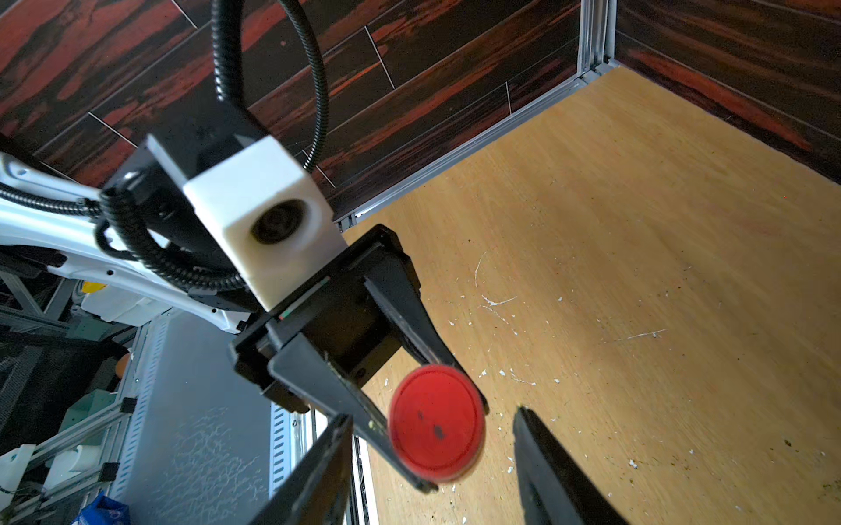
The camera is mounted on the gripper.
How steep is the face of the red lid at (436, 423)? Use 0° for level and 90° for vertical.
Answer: 13°
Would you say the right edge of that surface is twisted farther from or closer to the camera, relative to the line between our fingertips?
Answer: closer
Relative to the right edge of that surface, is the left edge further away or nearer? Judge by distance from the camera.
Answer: further away
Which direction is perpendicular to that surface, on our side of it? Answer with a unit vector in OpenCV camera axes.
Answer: (-0.22, -0.40, -0.89)
